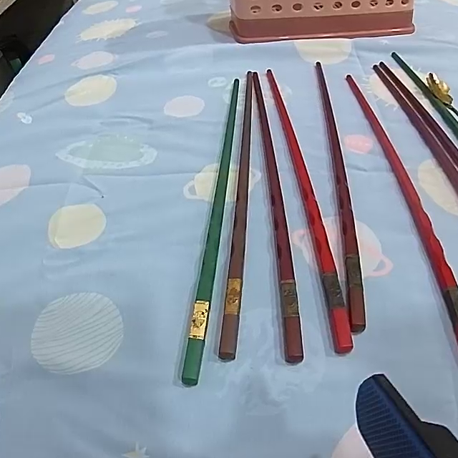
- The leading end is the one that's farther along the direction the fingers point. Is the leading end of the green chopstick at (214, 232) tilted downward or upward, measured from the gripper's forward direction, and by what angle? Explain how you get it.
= Ends: upper (236, 78); lower (188, 385)
Axis, lower to upper (right, down, forward): (0.10, -0.75, 0.66)
Fingers: (-0.13, -0.21, 0.97)
Result: 37° up
